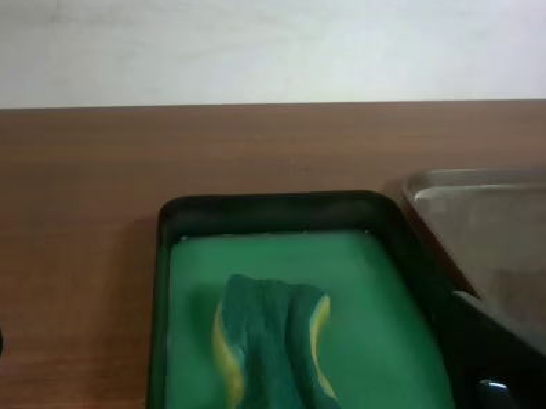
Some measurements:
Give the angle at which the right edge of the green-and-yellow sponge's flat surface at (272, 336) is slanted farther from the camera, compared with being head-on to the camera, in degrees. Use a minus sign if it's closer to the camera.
0

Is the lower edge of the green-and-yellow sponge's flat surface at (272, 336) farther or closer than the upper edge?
Closer.

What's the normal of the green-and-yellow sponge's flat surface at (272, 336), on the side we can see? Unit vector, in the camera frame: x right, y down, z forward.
(0.00, -0.68, -0.73)

